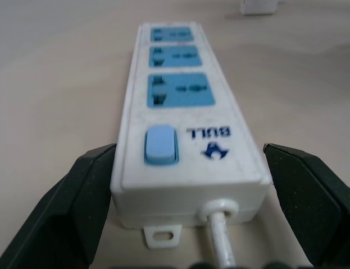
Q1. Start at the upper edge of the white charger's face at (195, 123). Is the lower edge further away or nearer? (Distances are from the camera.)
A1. Nearer

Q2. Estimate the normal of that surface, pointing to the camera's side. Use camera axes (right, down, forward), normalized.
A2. [0.01, -0.72, -0.69]

